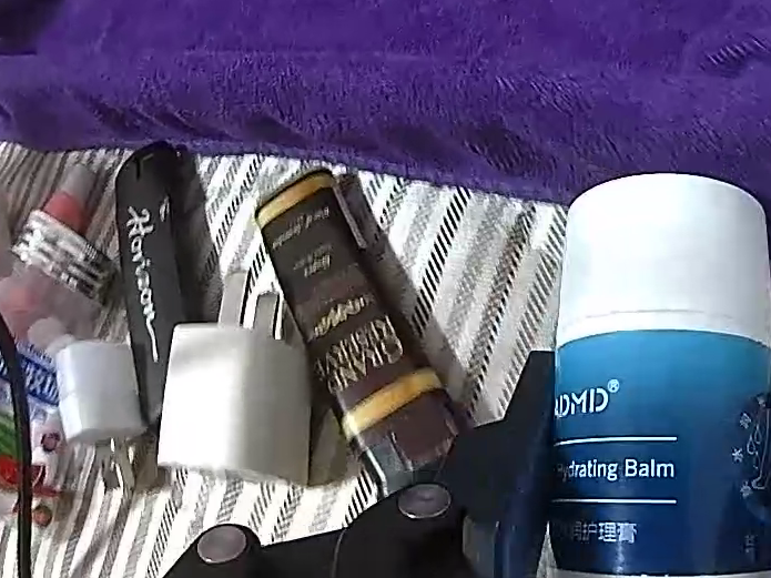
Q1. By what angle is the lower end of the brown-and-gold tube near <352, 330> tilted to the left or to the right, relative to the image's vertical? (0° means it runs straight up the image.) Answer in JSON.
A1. {"direction": "right", "degrees": 26}

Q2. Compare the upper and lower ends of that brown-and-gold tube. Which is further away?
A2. The upper end

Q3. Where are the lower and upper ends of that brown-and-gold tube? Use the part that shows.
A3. <430, 472> and <286, 183>

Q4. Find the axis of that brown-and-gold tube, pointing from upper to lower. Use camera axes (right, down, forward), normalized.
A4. [0.41, 0.75, -0.52]

